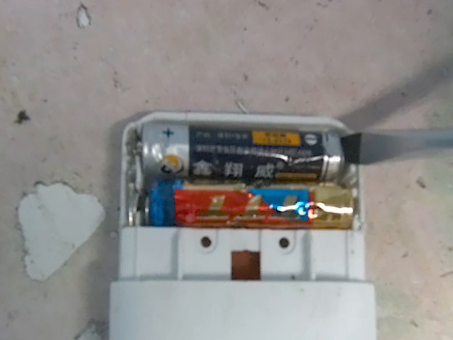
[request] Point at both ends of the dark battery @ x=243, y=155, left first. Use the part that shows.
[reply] x=141, y=152 and x=344, y=158
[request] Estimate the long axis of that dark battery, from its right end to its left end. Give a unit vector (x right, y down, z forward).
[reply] (-1.00, -0.03, -0.05)
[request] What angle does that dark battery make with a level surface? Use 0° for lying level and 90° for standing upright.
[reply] 1 degree
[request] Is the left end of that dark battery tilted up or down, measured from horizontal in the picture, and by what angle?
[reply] up by 2 degrees
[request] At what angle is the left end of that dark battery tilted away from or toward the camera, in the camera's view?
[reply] toward by 5 degrees
